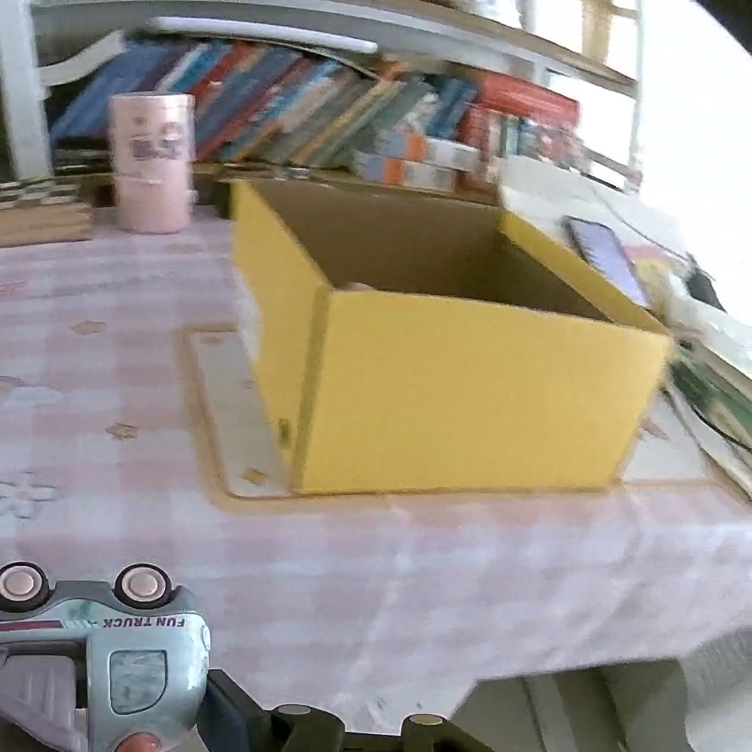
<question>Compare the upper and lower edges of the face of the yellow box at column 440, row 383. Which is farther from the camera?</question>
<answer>Lower</answer>
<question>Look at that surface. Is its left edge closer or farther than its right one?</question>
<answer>Closer</answer>
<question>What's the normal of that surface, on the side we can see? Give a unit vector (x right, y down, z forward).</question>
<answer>[0.32, 0.54, -0.78]</answer>
